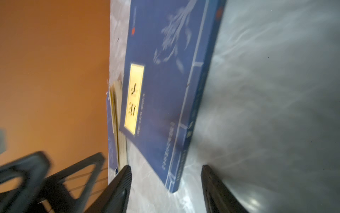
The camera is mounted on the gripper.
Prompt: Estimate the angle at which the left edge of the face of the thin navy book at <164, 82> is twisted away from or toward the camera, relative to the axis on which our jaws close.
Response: 49 degrees away

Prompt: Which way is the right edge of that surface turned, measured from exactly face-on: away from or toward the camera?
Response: toward

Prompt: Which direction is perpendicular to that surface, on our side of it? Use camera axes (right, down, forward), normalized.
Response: (-0.72, 0.03, -0.69)

